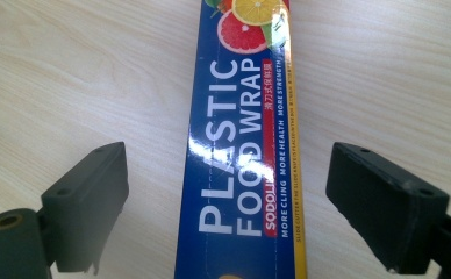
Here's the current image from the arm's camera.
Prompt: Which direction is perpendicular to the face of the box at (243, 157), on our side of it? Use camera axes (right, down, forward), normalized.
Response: (-0.02, -0.36, -0.93)

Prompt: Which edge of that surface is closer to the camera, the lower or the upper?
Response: Lower.

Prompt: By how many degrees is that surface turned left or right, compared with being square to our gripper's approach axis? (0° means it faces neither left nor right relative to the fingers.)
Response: Left by 8 deg.

